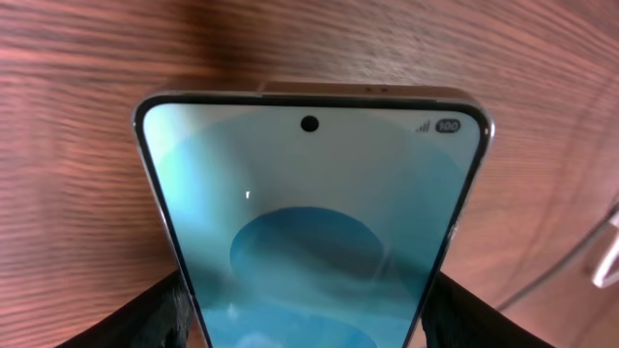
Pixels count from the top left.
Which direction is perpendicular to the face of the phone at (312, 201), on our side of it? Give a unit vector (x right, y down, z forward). [0.02, 0.54, -0.84]
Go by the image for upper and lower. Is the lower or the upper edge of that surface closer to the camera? upper
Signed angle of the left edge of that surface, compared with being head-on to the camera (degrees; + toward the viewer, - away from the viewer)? 2
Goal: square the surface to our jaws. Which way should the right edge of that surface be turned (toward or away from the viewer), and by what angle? turn it 2° toward the viewer
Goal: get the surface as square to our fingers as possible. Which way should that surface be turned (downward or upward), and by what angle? turn it 7° up
